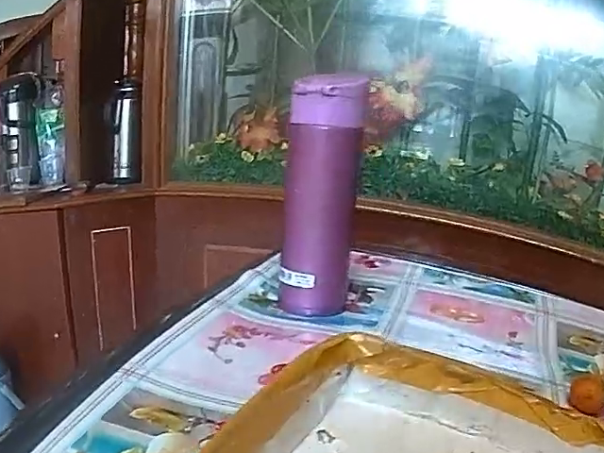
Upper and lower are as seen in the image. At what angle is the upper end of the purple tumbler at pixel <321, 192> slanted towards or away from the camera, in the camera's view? 7° towards
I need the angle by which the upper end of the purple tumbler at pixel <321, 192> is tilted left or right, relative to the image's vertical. 4° right
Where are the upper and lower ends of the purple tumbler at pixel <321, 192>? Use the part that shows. <331, 71> and <312, 316>
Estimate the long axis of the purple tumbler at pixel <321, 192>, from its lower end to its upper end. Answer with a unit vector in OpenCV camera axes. [0.06, -0.98, -0.18]
